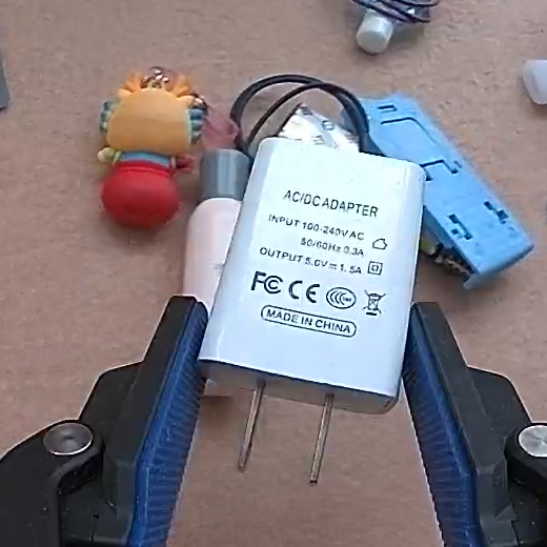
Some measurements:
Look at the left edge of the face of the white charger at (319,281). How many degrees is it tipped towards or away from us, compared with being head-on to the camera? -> 5° towards us
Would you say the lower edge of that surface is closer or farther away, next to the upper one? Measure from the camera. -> closer
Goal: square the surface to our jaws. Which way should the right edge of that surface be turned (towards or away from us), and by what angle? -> turn it 2° towards us
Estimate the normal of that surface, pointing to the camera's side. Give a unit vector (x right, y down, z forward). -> [0.02, -0.40, -0.92]
